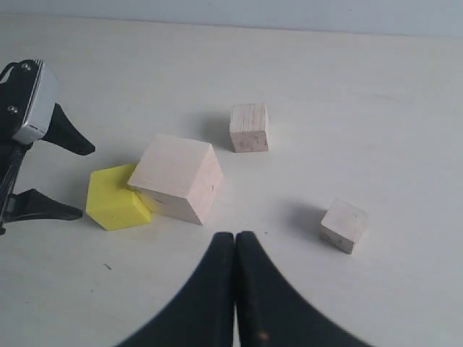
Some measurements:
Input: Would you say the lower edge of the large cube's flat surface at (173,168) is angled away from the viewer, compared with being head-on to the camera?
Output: No.
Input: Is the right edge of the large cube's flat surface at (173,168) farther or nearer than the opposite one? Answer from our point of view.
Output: Nearer.
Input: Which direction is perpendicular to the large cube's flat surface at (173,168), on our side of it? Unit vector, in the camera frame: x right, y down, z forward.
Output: [-0.18, -0.52, -0.84]
